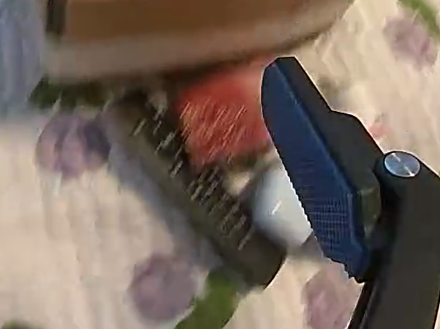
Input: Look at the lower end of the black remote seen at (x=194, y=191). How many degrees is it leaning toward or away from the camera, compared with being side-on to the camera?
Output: 7° away from the camera
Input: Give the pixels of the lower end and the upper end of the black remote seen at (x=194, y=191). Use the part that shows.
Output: (x=274, y=279) and (x=116, y=98)
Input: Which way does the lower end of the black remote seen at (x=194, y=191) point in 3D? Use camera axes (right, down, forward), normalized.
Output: x=0.64, y=0.76, z=0.11
